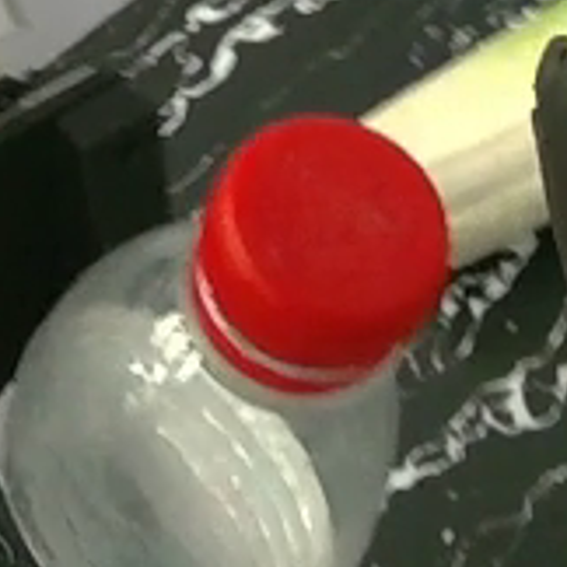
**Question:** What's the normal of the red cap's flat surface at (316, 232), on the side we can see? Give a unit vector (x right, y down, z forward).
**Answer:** [0.15, -0.09, -0.98]

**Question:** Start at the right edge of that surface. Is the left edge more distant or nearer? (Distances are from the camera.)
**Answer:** nearer

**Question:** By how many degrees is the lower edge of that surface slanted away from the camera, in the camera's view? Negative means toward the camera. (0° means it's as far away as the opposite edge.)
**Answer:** -8

